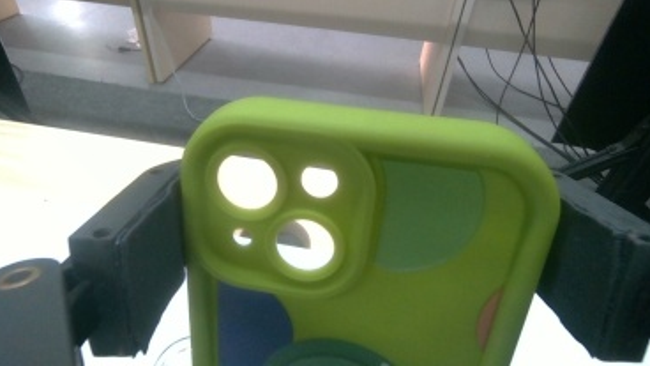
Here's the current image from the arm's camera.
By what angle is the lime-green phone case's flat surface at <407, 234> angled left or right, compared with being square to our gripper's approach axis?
7 degrees left
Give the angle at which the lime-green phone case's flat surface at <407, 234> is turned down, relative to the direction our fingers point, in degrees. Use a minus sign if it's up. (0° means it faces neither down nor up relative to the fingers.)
-1
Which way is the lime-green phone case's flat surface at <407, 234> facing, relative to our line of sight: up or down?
Down
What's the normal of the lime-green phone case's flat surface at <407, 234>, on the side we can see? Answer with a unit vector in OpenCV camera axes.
[-0.08, 0.36, -0.93]
